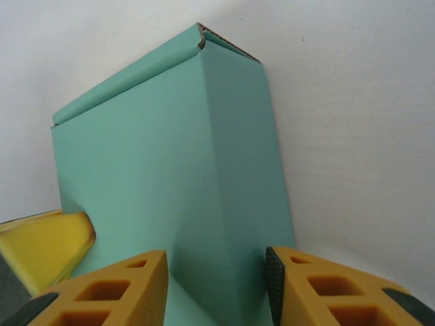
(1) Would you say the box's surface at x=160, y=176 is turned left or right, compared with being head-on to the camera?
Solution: Left.
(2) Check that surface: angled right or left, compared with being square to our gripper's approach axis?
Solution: Left.
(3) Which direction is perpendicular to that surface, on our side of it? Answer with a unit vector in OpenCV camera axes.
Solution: [-0.61, 0.07, -0.79]
